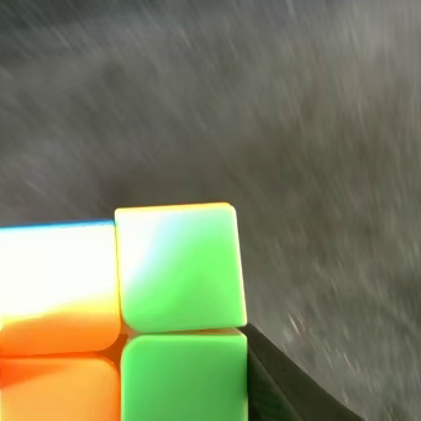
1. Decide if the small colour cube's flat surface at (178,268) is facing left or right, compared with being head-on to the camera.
right
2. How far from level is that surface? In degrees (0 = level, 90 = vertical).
2 degrees
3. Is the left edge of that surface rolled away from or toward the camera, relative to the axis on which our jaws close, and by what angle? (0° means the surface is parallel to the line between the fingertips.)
toward by 2 degrees
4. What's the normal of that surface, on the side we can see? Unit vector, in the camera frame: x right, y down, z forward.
[0.24, -0.18, -0.96]
